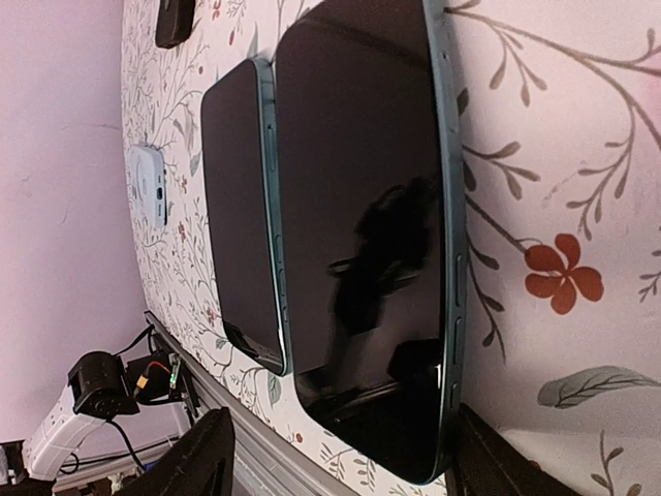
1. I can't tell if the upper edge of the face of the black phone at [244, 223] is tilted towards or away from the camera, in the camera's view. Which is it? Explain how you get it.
Normal (right, down, forward): [-0.76, 0.16, -0.63]
Result: towards the camera
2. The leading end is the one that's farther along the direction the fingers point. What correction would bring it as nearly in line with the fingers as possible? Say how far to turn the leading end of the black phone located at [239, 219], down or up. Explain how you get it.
Ends: upper [231, 60]; lower [260, 377]
Axis, lower to upper (right, down, forward): [-0.07, -0.98, -0.17]
Fingers: [0.00, -0.43, 0.90]
Result: turn it down by 75°
